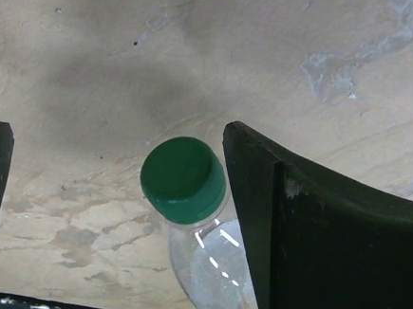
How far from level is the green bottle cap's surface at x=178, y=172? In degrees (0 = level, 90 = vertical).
71°
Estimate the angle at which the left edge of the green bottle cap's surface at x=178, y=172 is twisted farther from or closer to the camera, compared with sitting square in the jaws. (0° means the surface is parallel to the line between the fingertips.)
farther by 18°
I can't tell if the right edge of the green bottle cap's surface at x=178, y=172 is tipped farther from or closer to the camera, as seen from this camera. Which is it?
closer
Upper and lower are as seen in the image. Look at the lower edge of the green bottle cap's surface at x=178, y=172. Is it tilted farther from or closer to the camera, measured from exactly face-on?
closer
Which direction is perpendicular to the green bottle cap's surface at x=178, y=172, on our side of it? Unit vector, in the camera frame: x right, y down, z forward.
(-0.14, -0.33, -0.93)
